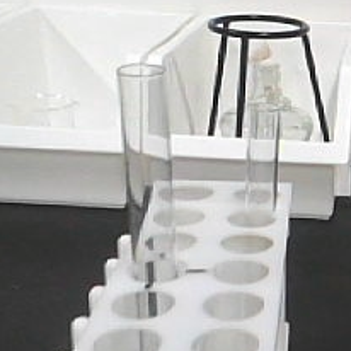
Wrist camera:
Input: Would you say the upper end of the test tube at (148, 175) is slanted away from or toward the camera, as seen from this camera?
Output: toward
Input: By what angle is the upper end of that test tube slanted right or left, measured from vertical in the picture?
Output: 5 deg left
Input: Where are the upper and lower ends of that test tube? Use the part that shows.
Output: (139, 63) and (157, 284)
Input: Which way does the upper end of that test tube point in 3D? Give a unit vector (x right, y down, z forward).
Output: [-0.05, -0.93, -0.36]
